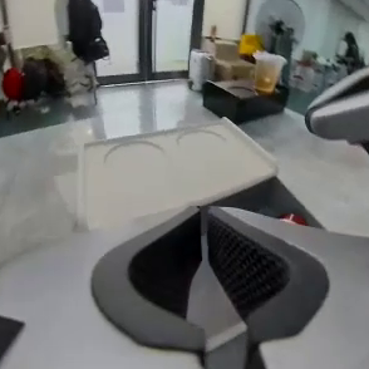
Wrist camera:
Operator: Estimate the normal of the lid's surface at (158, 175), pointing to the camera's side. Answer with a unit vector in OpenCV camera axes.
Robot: [0.12, -0.63, -0.77]
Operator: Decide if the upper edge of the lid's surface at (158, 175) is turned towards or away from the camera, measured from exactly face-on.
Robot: away
